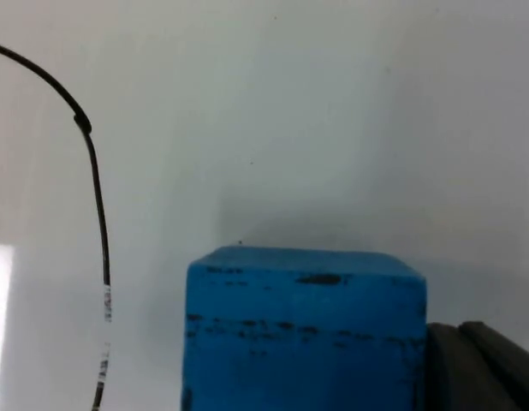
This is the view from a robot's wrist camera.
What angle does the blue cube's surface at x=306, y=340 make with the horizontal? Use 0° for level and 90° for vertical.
3°

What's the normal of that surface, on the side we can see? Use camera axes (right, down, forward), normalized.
x=-0.10, y=-0.07, z=-0.99

